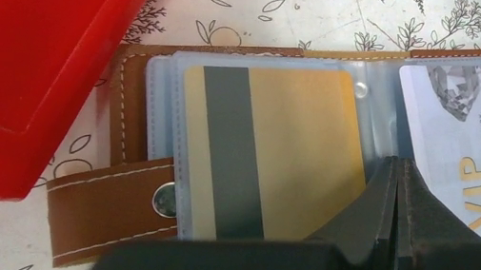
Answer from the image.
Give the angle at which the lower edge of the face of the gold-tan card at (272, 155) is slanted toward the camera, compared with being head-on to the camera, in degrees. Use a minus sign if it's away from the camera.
6
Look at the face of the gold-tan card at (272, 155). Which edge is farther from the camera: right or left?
the right edge
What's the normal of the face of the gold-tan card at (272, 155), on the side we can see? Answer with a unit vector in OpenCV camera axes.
(0.13, -0.15, -0.98)
